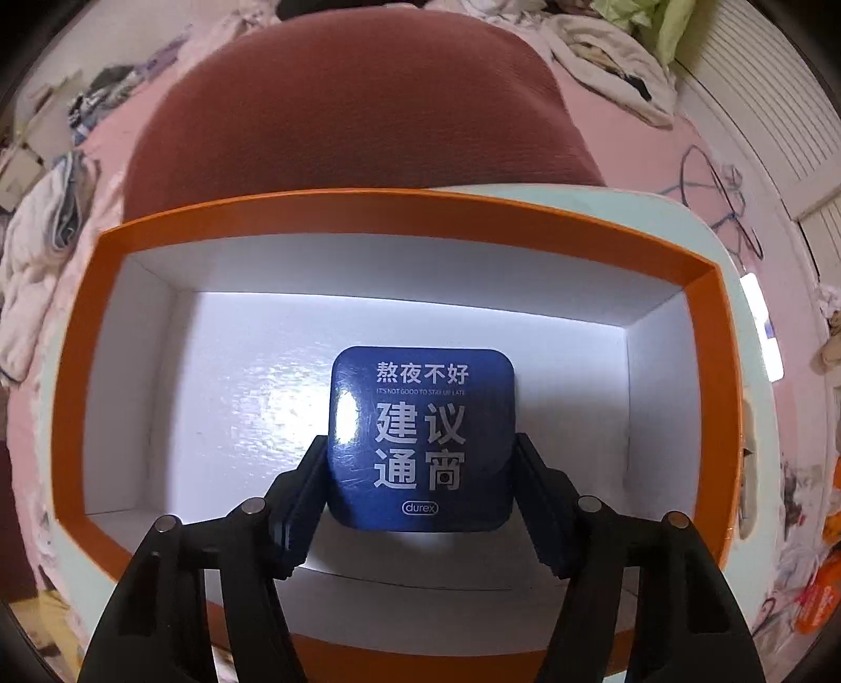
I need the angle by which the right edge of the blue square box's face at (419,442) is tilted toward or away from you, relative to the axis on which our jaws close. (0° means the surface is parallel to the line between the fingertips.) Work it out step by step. Normal (right, down, forward): [-0.03, -0.23, -0.97]
Line between the fingertips: [1.00, 0.01, 0.01]
Result: toward by 3 degrees
